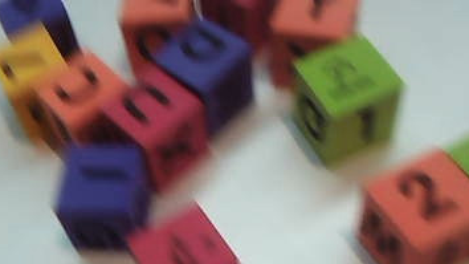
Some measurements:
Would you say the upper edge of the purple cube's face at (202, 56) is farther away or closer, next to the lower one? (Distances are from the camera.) Farther away.
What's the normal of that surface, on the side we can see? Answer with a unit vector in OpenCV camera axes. [-0.06, -0.66, -0.75]
